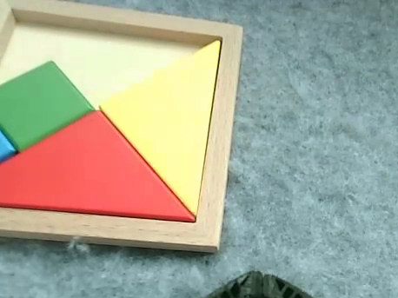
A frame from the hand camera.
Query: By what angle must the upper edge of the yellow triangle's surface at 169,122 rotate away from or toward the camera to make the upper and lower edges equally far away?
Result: turn it 35° toward the camera
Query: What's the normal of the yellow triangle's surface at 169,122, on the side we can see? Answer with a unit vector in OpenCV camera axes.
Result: (-0.04, -0.52, -0.86)
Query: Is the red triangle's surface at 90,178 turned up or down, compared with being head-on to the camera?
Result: up
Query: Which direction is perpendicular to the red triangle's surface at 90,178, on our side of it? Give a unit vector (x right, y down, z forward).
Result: (-0.05, -0.51, -0.86)
